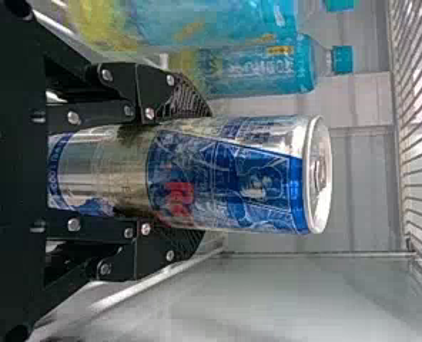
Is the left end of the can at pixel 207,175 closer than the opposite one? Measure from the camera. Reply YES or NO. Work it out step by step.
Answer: Ends: left 47,173; right 331,177
Axis, right to left (right, down, forward): x=-0.90, y=-0.01, z=0.44
Result: NO
